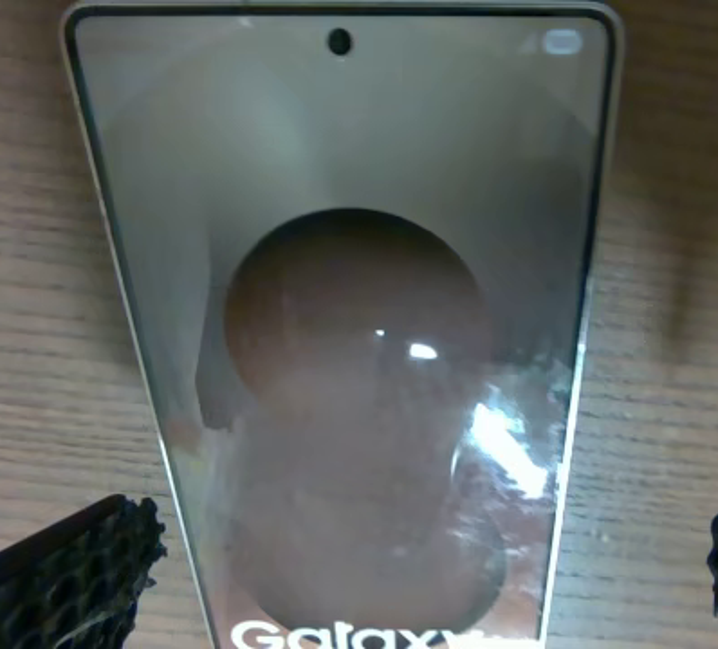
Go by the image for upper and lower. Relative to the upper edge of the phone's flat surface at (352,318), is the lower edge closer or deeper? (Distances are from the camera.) deeper
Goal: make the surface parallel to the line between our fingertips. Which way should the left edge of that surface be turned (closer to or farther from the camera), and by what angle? turn it farther from the camera by 1°
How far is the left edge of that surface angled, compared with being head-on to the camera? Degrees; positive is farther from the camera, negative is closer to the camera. 8
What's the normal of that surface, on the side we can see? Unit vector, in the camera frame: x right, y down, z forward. (-0.11, 0.43, -0.90)
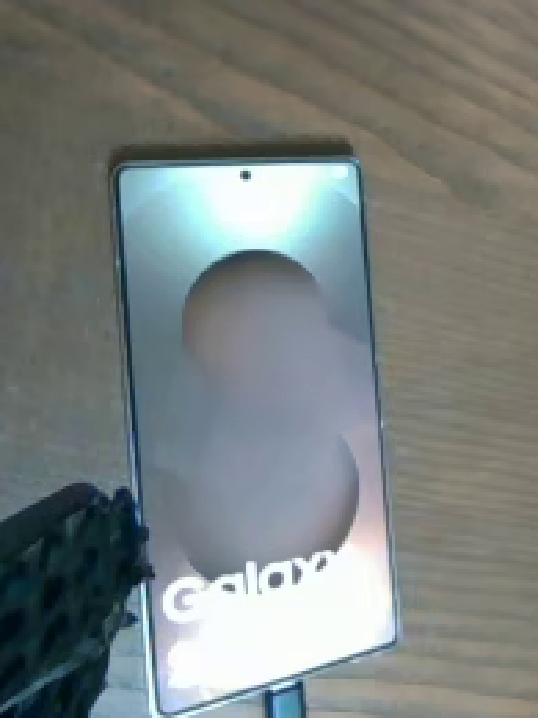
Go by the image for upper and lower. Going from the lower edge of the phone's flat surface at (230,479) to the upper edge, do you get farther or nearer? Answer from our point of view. nearer
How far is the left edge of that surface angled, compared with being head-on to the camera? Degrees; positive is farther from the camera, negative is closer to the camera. -6
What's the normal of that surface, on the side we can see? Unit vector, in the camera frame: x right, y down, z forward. (0.14, 0.07, -0.99)
